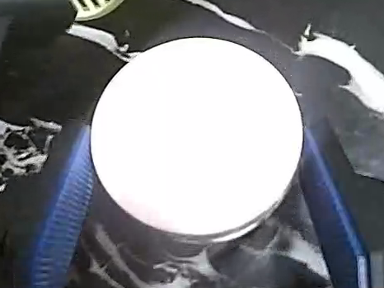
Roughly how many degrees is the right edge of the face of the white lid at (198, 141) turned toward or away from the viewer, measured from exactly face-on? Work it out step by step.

Normal (right, down, forward): [-0.11, -0.31, -0.95]
Result: 6 degrees toward the viewer

